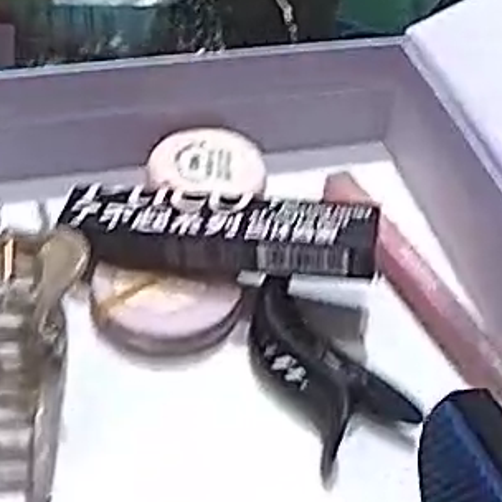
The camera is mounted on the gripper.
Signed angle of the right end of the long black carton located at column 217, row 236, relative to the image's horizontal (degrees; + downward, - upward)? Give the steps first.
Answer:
Ends: right column 378, row 247; left column 56, row 223
Result: 4
